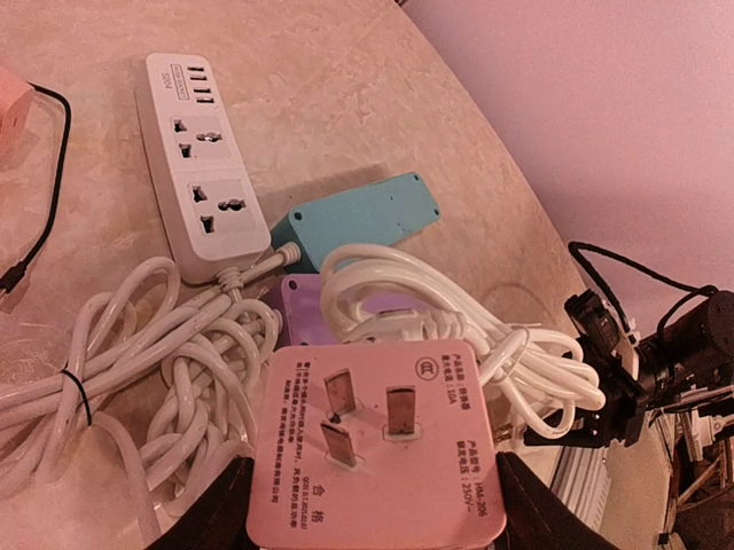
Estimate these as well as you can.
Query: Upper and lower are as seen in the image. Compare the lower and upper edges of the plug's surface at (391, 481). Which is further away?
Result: the upper edge
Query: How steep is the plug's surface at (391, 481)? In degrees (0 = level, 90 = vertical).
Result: 46 degrees
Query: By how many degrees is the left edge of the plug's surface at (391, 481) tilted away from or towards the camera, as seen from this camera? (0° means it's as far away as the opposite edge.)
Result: 0 degrees
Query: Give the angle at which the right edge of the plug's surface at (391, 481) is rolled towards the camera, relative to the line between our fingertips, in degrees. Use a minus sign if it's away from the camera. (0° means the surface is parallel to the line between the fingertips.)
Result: 1
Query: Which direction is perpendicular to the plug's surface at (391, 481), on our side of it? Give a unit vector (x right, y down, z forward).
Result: x=-0.04, y=-0.73, z=-0.68
